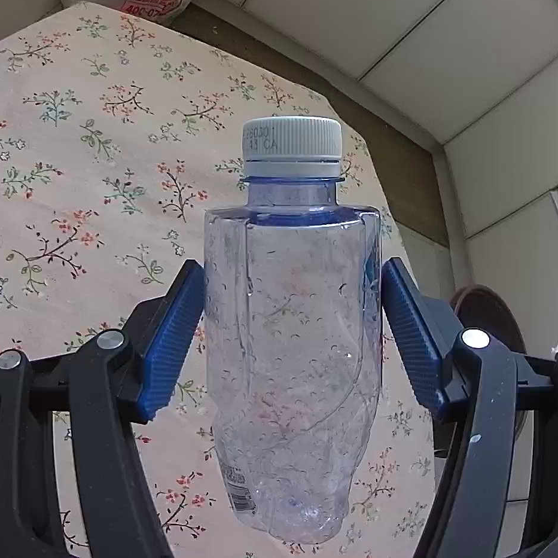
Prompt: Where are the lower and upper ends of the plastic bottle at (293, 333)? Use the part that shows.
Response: (289, 543) and (297, 116)

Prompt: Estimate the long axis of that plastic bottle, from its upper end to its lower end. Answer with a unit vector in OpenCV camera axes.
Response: [-0.02, 0.98, 0.17]

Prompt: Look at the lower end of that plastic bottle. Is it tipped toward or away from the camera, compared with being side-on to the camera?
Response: Away.

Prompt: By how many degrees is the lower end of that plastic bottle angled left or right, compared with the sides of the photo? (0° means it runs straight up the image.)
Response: 1° left.

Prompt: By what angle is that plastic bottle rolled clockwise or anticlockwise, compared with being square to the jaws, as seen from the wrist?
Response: 1° clockwise.

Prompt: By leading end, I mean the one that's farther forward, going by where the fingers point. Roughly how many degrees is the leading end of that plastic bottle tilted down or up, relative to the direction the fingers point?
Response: 69° up.

